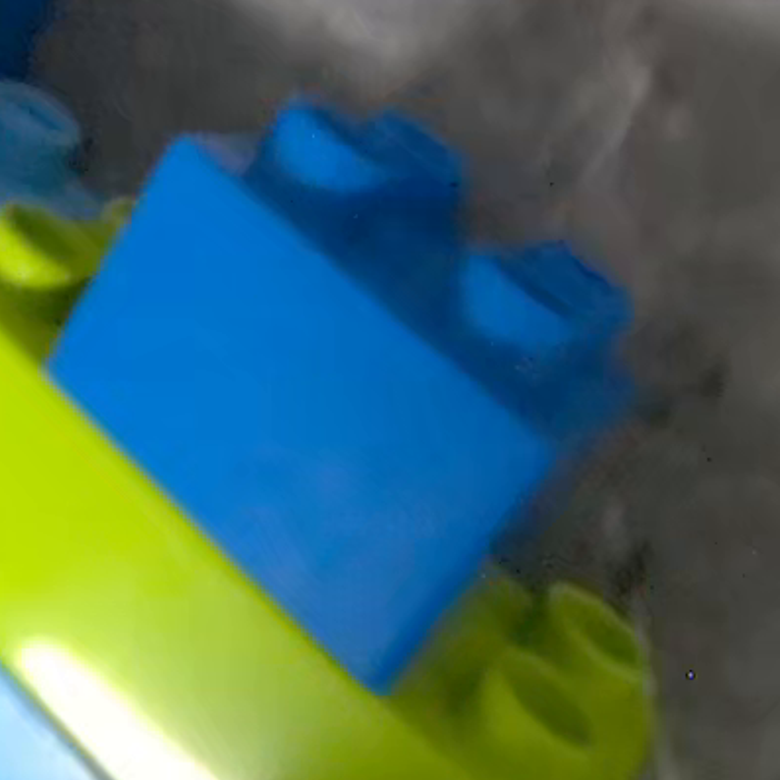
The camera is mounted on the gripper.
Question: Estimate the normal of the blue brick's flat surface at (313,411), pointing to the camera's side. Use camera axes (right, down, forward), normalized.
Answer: x=-0.27, y=0.09, z=-0.96

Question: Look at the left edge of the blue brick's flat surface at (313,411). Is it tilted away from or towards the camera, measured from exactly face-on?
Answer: away

